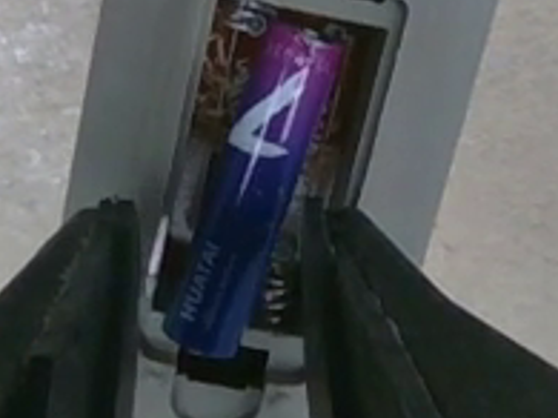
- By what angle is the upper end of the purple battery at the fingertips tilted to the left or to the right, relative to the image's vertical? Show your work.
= Ends: upper (305, 25); lower (196, 355)
Result: To the right by 18 degrees.
